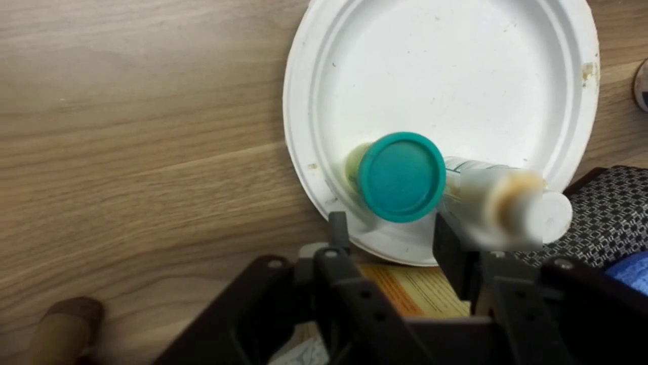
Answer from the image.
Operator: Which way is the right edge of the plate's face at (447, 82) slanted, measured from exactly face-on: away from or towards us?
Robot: away from us
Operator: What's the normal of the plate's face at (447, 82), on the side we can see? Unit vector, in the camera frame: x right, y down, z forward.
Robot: x=0.16, y=0.19, z=-0.97
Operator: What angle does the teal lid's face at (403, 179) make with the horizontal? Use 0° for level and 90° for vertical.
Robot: 1°
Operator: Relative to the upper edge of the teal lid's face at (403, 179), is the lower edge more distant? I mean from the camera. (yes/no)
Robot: yes
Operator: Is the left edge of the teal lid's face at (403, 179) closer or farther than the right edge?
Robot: closer
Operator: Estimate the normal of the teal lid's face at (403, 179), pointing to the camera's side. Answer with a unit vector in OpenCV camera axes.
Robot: x=0.16, y=0.17, z=-0.97
